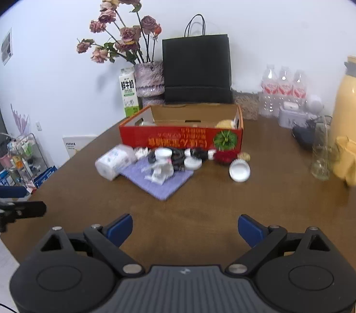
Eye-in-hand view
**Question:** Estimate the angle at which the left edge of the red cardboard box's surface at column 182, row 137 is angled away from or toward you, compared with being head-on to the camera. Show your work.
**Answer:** Normal (right, down, forward): (-0.26, 0.54, -0.80)
Result: Away by 16°.

